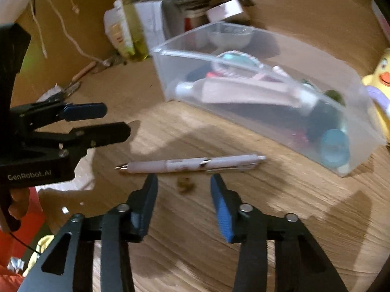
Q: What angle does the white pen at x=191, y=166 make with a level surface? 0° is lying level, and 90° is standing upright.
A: 2°
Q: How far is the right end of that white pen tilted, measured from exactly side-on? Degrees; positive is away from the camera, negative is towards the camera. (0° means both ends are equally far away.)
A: -3
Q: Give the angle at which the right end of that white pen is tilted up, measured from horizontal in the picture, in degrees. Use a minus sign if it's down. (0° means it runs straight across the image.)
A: 3
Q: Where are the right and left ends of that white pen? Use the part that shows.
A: x=266, y=160 and x=115, y=167
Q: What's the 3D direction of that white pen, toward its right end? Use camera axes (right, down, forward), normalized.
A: [1.00, -0.05, -0.01]
